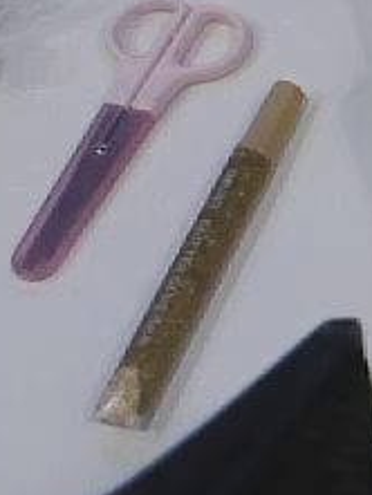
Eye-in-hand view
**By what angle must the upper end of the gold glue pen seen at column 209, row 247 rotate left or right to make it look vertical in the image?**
Turn it left by 27°.

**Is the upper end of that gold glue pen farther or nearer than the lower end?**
Farther.

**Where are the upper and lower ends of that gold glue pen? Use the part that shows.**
column 293, row 84 and column 116, row 425

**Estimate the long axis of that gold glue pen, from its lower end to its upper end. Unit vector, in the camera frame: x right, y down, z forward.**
x=0.39, y=-0.83, z=0.39

